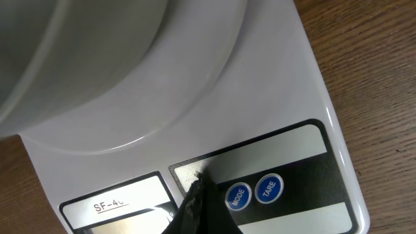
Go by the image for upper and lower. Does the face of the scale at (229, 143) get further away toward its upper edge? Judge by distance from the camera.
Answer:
no
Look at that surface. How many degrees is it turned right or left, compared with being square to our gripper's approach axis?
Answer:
11 degrees left
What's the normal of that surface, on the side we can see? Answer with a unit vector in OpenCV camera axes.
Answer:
(-0.19, 0.19, -0.96)
